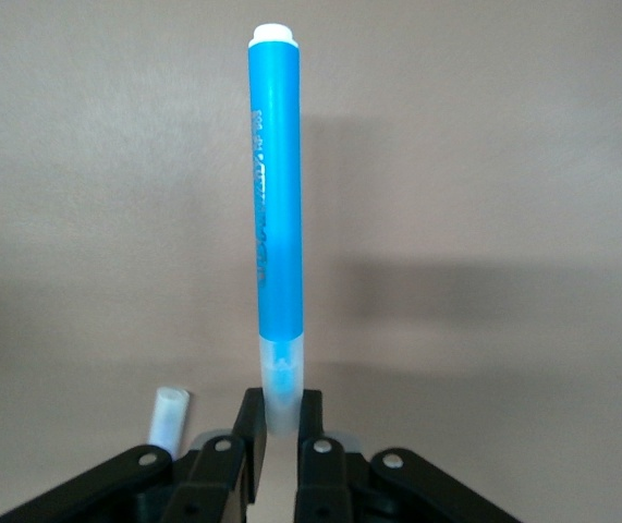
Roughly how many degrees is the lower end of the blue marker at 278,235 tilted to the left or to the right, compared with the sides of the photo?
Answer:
2° right
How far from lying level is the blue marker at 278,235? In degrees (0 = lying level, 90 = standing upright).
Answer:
5°
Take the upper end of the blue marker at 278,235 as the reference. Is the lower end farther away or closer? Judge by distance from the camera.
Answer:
farther away
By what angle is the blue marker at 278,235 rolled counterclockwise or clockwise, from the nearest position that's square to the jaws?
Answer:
0°
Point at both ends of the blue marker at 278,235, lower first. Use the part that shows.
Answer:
285,434 and 271,24
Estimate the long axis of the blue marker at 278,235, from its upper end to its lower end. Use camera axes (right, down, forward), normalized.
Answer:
x=0.02, y=0.97, z=0.23
